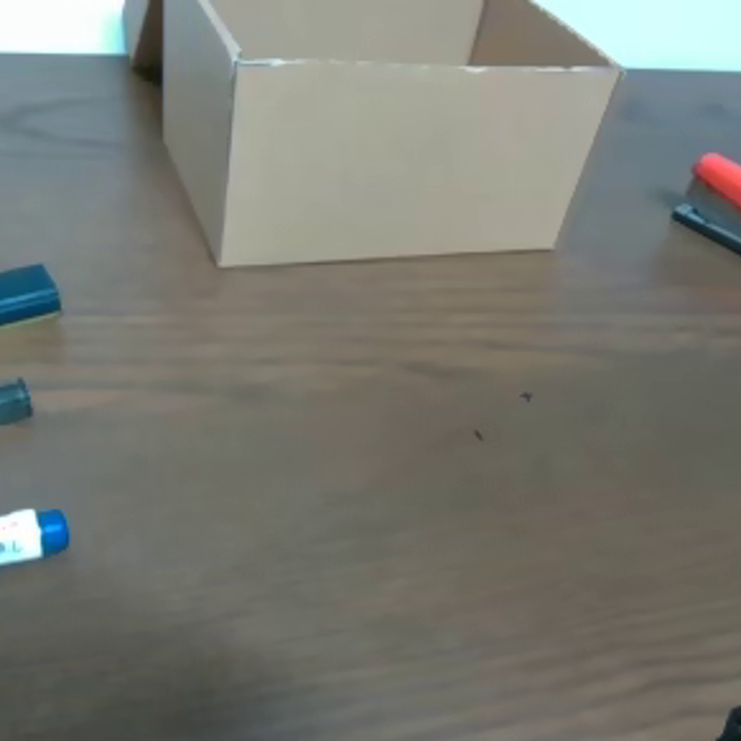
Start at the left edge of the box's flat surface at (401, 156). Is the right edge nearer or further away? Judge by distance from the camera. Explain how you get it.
Normal (right, down, forward): (0.35, 0.68, -0.64)
Result: Further away
